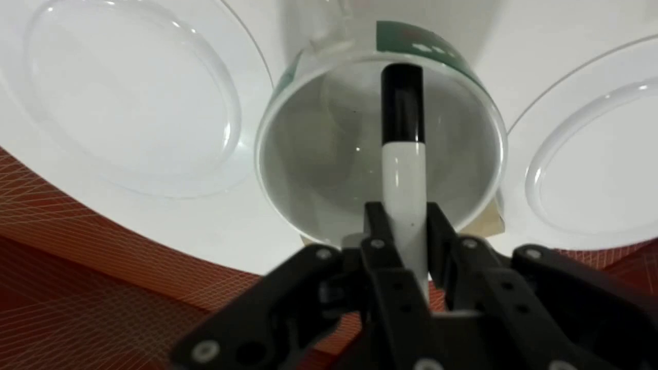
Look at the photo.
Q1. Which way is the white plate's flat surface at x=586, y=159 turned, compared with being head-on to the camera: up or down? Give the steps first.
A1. Normal (right, down, forward): [-0.04, 0.65, -0.76]
Result: down

